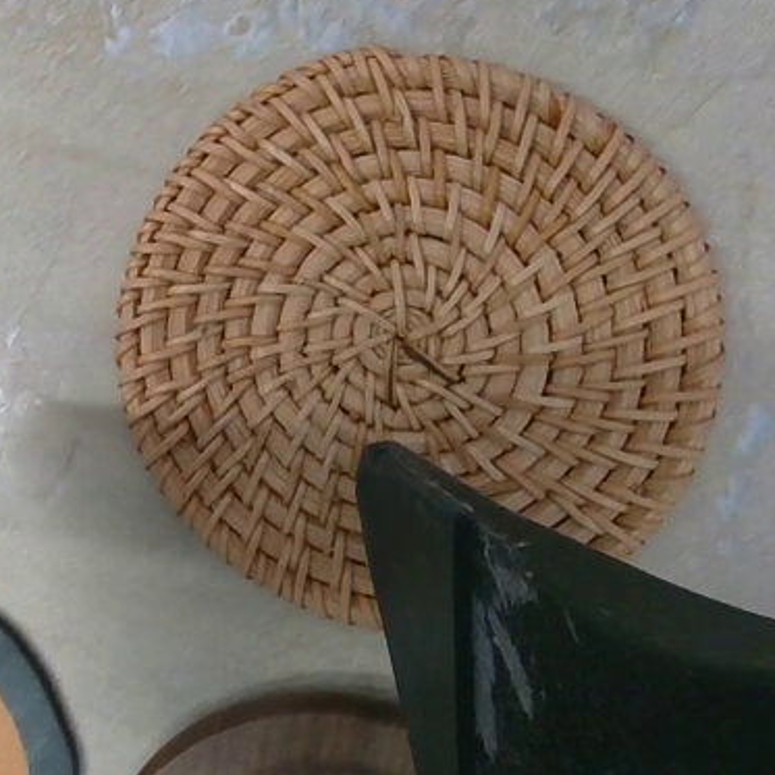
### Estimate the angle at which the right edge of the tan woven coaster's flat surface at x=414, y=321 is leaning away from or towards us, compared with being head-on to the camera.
3 degrees away from us.

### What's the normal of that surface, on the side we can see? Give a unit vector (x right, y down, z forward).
x=0.02, y=0.06, z=-1.00

